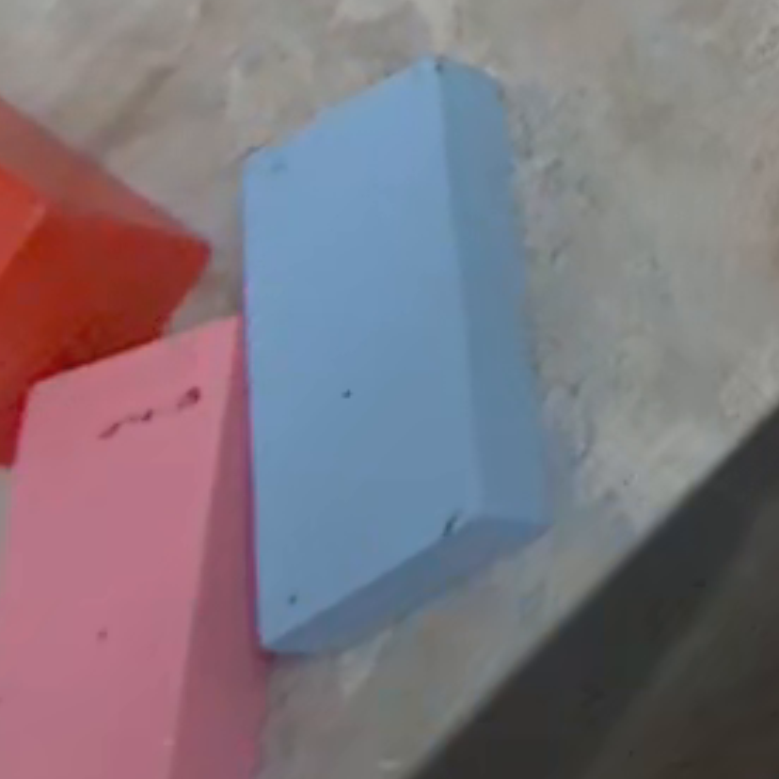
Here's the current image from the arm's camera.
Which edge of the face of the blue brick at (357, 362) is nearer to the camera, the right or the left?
Right.
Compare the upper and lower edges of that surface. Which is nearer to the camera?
Lower.
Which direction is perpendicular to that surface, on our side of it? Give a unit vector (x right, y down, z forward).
x=-0.61, y=-0.18, z=-0.77
